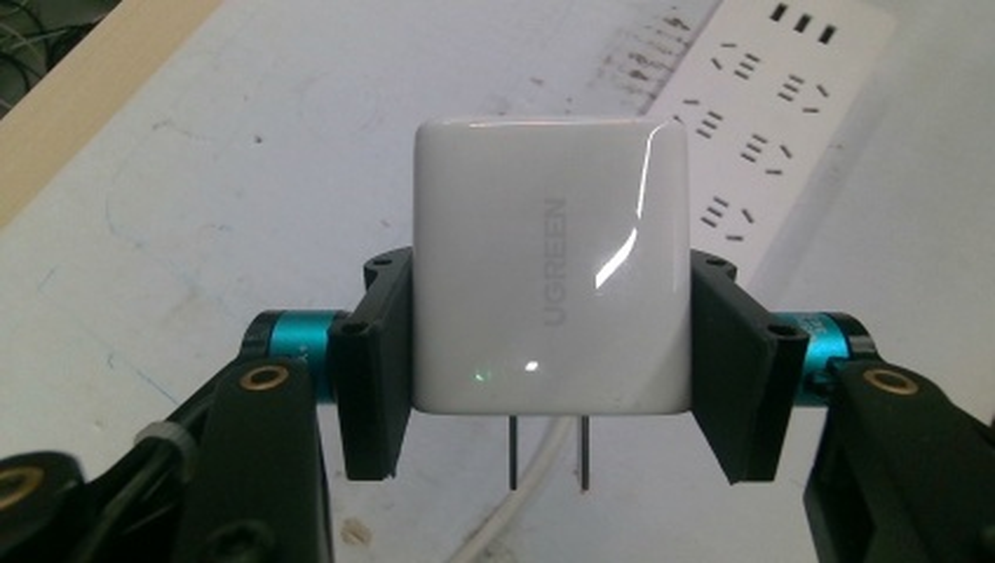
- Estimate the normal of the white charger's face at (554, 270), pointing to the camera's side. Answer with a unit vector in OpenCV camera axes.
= [-0.01, -0.02, -1.00]
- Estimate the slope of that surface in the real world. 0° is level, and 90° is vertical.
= 15°.
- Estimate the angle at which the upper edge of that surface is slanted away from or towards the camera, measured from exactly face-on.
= 3° away from the camera.
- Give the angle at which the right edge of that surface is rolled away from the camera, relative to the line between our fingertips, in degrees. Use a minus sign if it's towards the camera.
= -1
